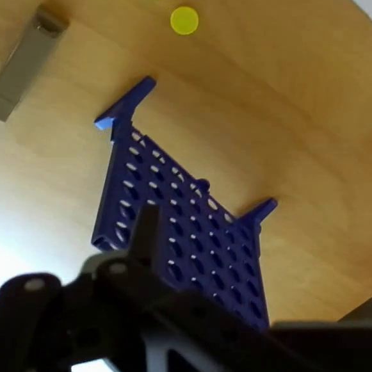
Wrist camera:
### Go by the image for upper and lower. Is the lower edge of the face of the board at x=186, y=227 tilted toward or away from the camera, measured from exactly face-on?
Toward the camera.

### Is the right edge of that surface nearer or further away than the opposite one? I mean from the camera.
Further away.

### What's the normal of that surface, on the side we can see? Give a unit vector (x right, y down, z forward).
[0.75, -0.50, -0.44]

